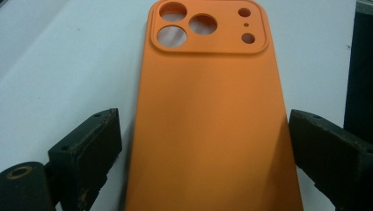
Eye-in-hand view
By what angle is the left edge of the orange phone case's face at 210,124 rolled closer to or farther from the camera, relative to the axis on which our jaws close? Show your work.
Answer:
Normal (right, down, forward): x=0.00, y=-0.34, z=-0.94
Line between the fingertips: x=1.00, y=0.00, z=0.00
Result: 0°
